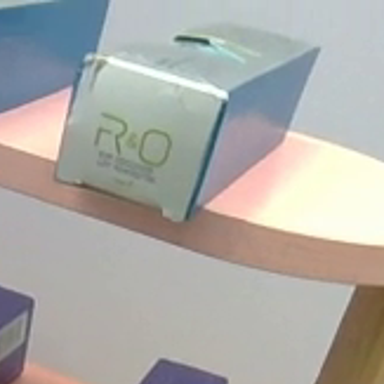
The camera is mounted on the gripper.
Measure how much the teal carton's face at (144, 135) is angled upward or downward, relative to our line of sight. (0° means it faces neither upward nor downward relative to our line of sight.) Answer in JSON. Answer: {"direction": "down", "degrees": 7}
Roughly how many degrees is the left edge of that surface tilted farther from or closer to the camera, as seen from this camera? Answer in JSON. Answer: {"direction": "farther", "degrees": 18}
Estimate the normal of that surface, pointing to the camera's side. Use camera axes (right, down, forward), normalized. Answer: [-0.26, 0.17, -0.95]
